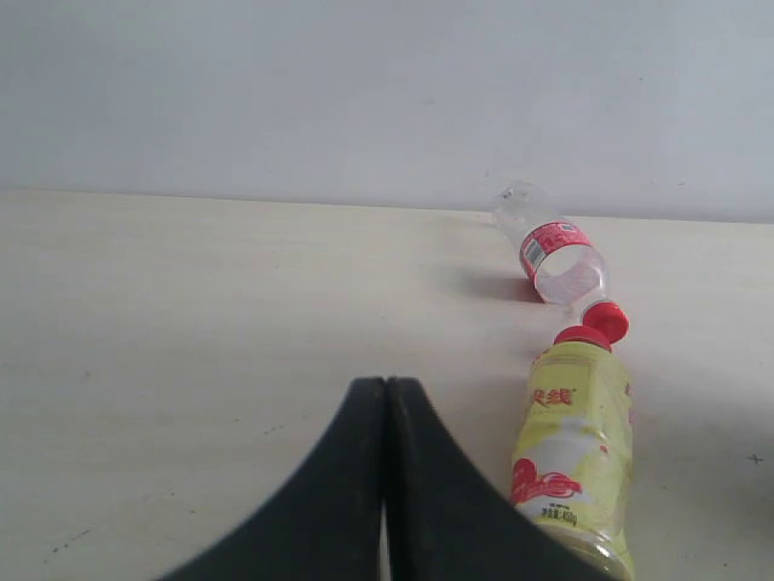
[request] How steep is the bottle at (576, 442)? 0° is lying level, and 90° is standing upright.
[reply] 1 degree
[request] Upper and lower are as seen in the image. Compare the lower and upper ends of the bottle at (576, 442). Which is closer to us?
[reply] The lower end
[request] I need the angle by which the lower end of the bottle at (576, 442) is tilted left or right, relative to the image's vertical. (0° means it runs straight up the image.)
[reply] 3 degrees left
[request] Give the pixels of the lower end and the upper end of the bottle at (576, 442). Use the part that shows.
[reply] (570, 571) and (581, 326)
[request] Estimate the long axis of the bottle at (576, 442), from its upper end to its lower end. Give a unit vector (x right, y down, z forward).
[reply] (-0.30, 0.49, -0.82)
